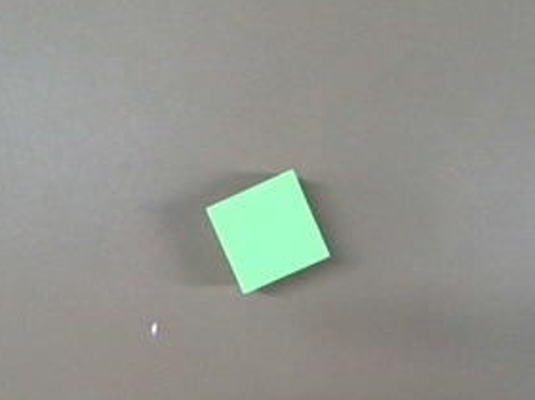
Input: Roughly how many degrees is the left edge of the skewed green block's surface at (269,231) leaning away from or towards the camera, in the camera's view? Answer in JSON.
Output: {"direction": "towards", "degrees": 4}
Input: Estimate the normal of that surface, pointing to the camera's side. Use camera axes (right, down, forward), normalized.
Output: [0.06, -0.03, -1.00]
